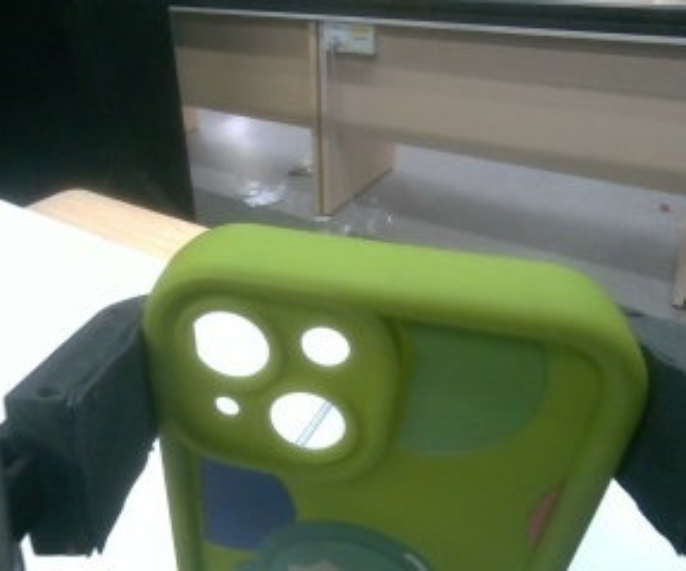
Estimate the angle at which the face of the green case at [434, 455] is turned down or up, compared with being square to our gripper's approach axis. 5° down
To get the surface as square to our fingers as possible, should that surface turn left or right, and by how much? turn it 8° right
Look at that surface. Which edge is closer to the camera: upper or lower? upper
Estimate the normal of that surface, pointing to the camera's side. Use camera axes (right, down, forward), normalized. [-0.09, 0.38, -0.92]
